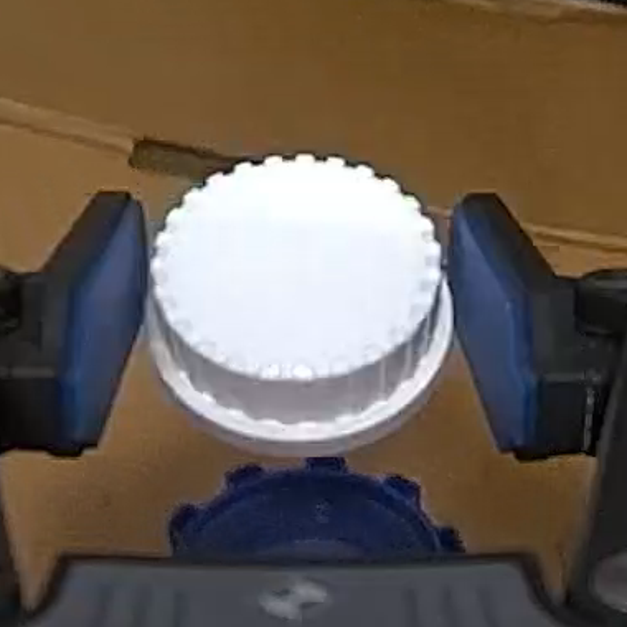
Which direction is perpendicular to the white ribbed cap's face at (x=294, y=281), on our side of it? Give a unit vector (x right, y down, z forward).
x=-0.02, y=-0.61, z=-0.79
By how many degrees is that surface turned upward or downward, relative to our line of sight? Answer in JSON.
{"direction": "up", "degrees": 39}
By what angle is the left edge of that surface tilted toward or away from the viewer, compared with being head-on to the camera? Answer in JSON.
{"direction": "away", "degrees": 3}
